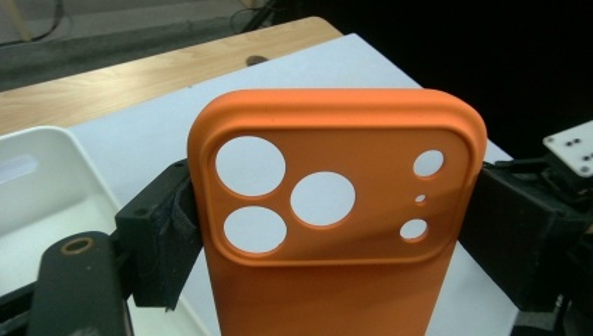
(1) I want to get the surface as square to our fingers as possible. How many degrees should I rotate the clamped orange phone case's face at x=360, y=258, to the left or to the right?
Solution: Turn it 1° left.
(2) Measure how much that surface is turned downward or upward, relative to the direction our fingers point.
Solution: 8° down.
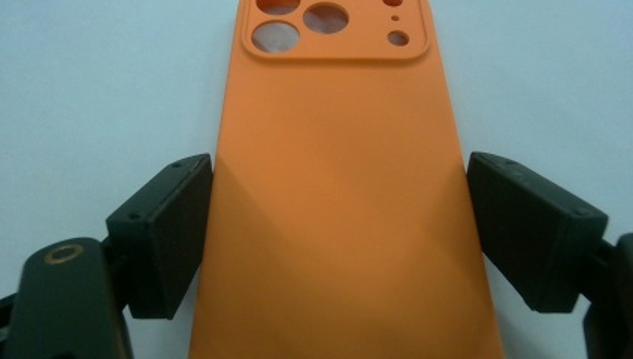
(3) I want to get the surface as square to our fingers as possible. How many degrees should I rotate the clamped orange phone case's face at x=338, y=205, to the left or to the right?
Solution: Turn it 2° right.
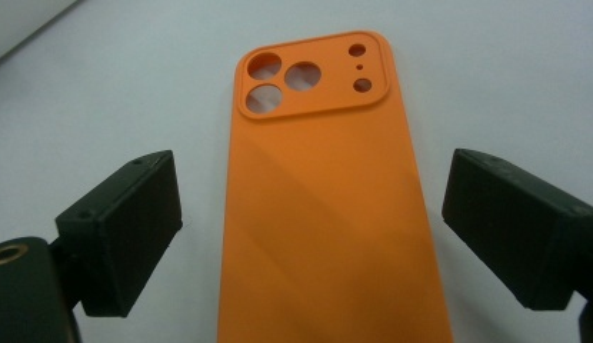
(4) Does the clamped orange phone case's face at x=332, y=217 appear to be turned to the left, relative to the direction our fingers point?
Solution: Yep.
